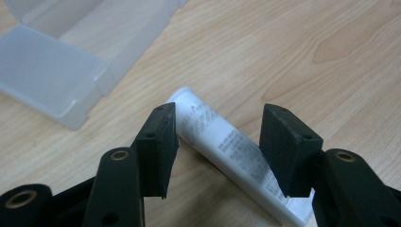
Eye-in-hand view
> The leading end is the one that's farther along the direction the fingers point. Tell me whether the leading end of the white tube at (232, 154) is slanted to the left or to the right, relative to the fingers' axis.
left
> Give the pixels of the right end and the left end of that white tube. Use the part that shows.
(303, 226) and (173, 95)
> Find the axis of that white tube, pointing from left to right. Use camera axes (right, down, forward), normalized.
[0.69, 0.67, -0.27]
